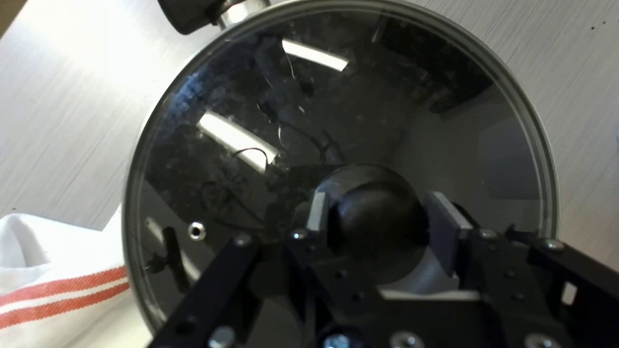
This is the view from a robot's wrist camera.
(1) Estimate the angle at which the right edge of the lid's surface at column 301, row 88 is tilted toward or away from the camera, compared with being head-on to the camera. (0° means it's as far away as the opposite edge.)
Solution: 4 degrees away
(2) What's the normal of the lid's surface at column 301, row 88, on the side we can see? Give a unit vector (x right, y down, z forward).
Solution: x=0.10, y=0.04, z=-0.99
